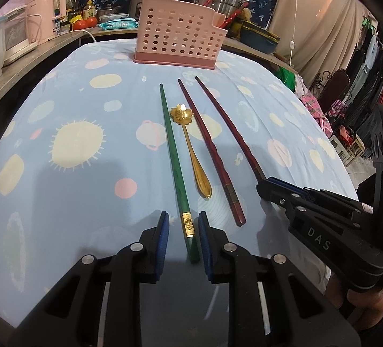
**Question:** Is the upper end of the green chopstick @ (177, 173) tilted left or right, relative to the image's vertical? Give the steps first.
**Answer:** Ends: upper (160, 83); lower (194, 263)
Result: left

